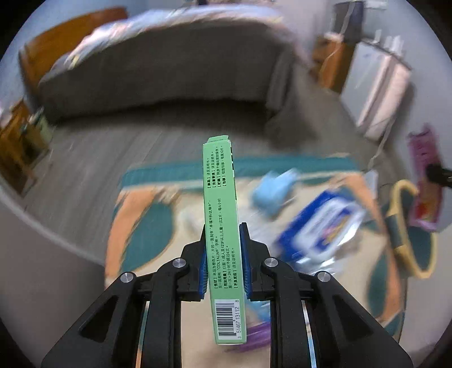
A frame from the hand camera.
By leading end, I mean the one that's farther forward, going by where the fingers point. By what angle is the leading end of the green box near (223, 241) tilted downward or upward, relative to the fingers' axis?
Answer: upward by 54°
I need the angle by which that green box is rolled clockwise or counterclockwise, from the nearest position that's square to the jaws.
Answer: counterclockwise by 5°
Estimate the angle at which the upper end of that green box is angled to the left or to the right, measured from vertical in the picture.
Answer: to the left by 4°
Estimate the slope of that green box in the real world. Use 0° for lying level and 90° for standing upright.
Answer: 13°
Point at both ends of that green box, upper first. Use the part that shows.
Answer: (216, 136) and (231, 344)
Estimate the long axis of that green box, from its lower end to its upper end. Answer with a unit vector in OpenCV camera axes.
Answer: (-0.07, -0.93, 0.37)
